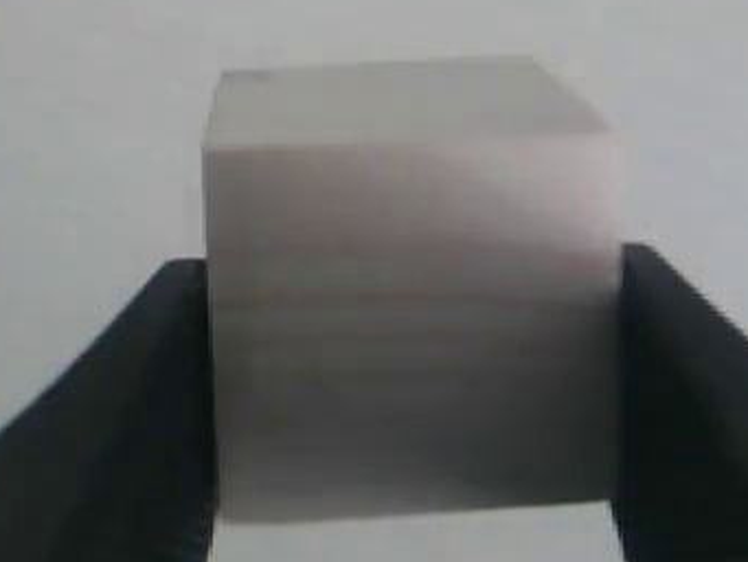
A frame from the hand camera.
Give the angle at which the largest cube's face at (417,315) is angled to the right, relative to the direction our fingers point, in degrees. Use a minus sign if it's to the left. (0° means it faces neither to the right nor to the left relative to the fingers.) 4
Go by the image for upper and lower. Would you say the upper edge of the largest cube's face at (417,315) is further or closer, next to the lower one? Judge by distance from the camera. Closer
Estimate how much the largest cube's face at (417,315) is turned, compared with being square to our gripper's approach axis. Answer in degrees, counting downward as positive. -15
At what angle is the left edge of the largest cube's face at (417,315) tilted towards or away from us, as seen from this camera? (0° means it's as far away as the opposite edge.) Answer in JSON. {"direction": "towards", "degrees": 7}
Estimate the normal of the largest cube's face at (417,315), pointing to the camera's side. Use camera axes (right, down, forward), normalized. (0.07, 0.31, -0.95)
